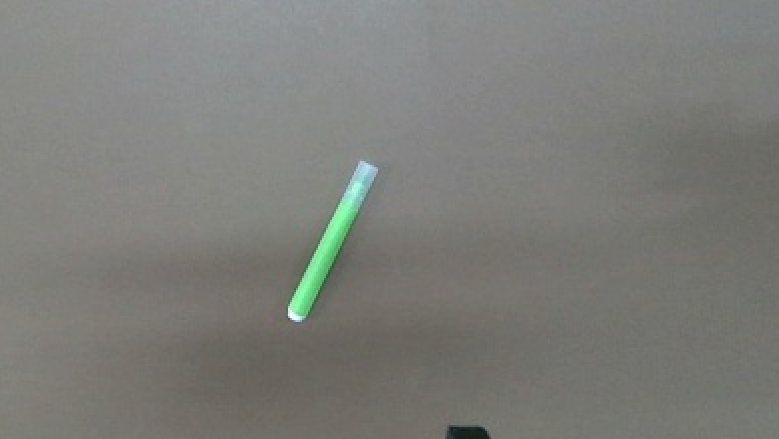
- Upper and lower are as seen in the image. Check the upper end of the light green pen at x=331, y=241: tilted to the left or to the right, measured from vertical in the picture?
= to the right
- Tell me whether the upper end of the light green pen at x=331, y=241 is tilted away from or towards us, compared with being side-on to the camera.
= towards us
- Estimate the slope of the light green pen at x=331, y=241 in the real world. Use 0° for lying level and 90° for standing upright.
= 2 deg
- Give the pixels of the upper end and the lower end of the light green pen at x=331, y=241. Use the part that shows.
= x=369, y=164 and x=293, y=319
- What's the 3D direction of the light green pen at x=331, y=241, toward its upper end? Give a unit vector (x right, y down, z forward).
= x=0.45, y=-0.89, z=-0.10
